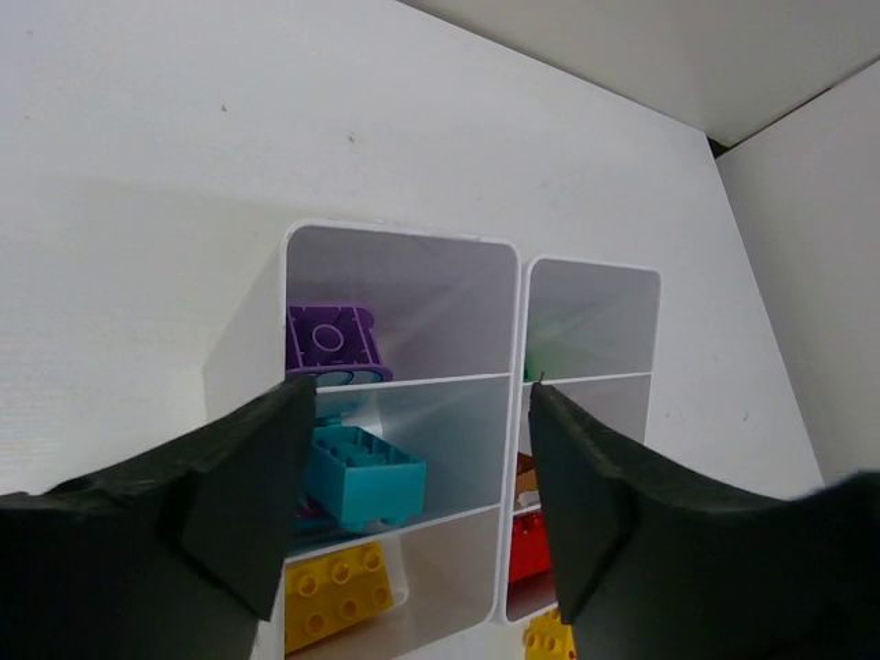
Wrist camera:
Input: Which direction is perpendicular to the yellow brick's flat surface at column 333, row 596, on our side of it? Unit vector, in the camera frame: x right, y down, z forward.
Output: x=0.52, y=-0.42, z=-0.75
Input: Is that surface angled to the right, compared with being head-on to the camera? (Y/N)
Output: Y
